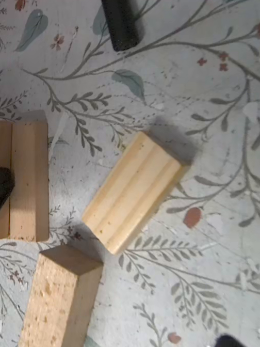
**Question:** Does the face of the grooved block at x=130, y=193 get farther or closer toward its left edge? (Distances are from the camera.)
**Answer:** farther

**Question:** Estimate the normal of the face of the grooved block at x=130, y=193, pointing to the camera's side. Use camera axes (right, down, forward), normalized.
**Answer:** (-0.43, 0.02, -0.90)

